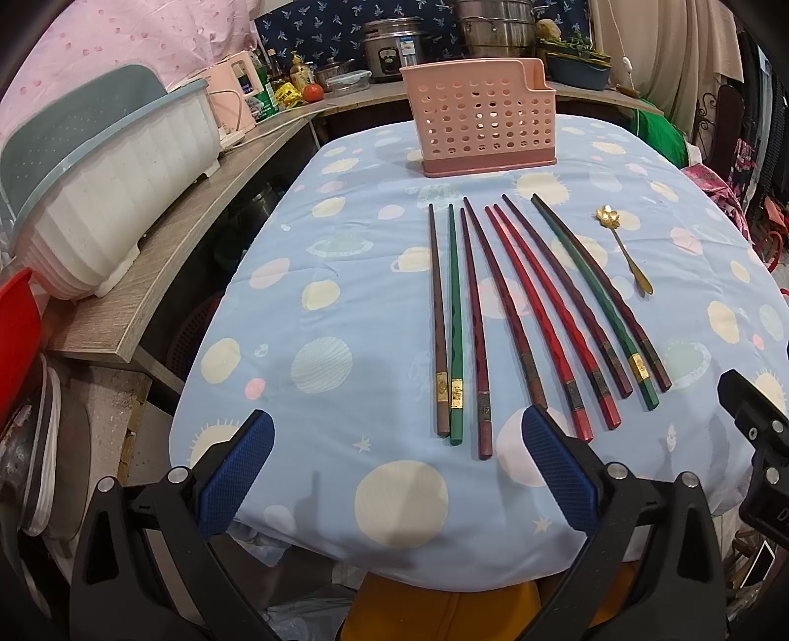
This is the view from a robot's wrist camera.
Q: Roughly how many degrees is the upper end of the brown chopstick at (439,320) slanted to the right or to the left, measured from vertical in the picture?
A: left by 3°
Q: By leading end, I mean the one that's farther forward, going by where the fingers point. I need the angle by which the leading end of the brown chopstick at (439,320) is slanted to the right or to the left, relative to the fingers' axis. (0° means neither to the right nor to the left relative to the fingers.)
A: right by 4°
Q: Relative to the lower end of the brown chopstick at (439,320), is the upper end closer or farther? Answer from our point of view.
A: farther
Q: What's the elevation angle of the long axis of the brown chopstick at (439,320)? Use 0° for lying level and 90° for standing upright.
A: 1°
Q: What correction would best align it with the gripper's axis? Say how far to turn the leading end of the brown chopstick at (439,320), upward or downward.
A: turn it down by 36°
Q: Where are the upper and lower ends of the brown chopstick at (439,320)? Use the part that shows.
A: (430,203) and (443,436)
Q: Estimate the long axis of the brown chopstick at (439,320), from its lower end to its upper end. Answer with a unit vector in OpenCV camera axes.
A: [0.05, -0.79, 0.62]
